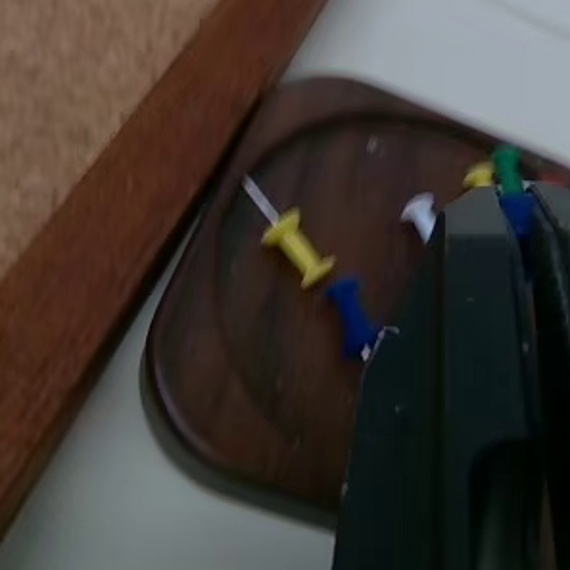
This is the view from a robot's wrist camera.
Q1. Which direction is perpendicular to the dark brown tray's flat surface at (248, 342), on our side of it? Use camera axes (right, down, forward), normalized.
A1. [0.29, -0.41, -0.86]

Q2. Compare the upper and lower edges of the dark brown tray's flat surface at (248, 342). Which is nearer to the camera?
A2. the lower edge

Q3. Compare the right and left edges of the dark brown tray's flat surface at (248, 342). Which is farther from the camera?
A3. the right edge

